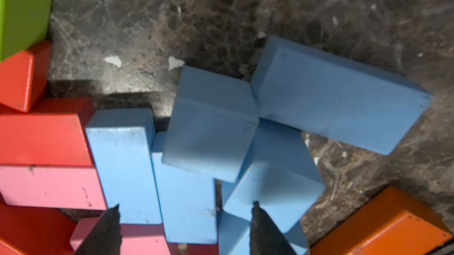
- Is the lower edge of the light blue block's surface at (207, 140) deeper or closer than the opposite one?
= Deeper.
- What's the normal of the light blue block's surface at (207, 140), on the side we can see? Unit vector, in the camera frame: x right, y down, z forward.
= [0.08, 0.59, -0.80]
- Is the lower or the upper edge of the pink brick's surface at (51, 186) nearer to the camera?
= The upper edge.
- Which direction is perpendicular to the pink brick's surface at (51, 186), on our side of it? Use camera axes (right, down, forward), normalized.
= [0.04, 0.60, -0.80]
